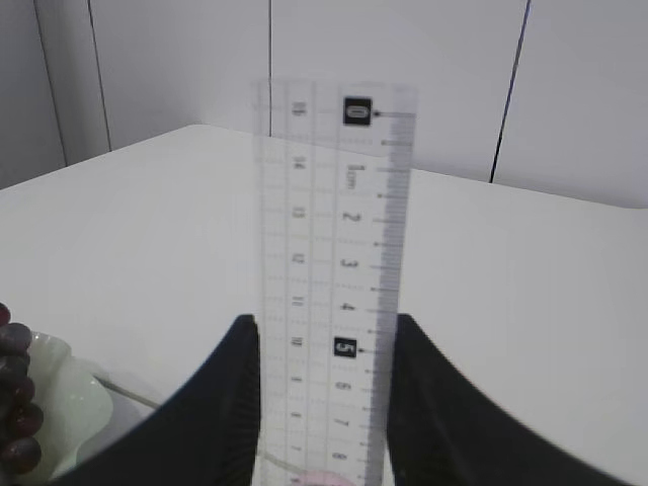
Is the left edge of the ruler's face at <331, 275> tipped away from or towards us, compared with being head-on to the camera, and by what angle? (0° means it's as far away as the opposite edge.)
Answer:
10 degrees away
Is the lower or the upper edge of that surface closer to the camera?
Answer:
Upper
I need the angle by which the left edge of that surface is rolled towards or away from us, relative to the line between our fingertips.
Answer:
11 degrees away
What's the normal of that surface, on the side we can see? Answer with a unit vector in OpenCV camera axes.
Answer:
(-0.17, 0.35, -0.92)
